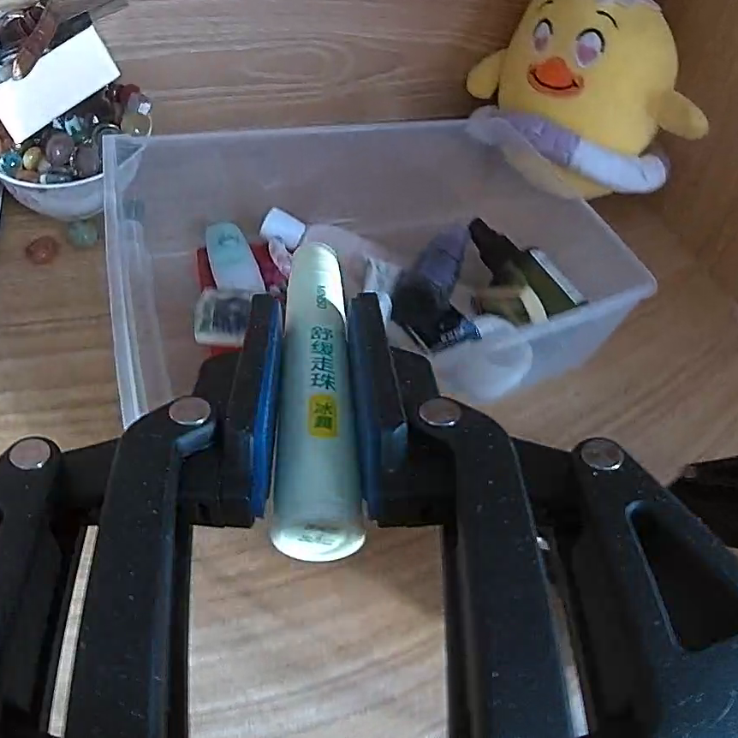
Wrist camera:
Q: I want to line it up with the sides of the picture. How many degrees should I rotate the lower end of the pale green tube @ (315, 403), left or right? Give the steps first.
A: Ends: lower (315, 562); upper (316, 243)
Result: 0 degrees.
